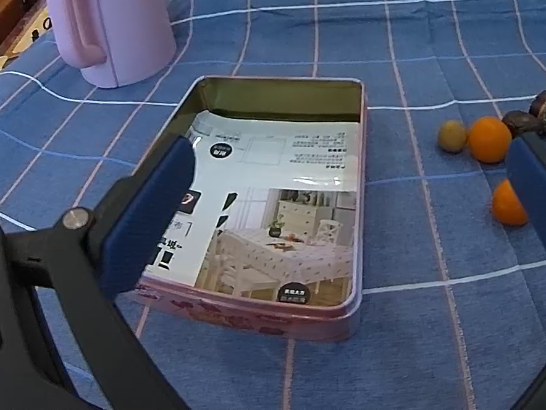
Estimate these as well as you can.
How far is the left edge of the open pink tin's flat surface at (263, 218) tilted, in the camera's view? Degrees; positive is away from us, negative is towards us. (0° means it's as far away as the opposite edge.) 11
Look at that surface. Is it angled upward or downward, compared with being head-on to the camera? up
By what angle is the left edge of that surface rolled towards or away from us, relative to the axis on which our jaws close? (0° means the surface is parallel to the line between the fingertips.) 1 degree away
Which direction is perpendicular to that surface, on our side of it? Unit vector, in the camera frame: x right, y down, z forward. [-0.13, -0.63, -0.77]
